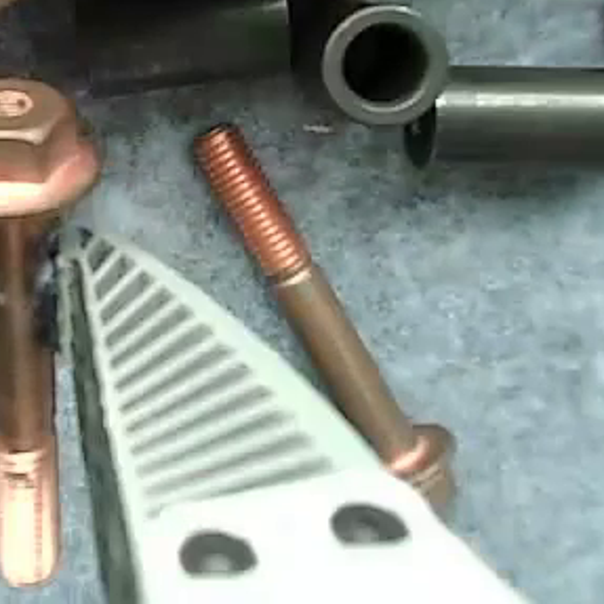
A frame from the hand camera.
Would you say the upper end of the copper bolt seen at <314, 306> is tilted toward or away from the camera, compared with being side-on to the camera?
Toward the camera
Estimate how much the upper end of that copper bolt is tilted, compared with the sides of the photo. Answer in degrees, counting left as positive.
31
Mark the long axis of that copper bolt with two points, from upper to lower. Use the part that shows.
<207, 131> and <437, 509>
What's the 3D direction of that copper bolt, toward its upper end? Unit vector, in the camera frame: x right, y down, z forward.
[-0.48, -0.83, -0.30]
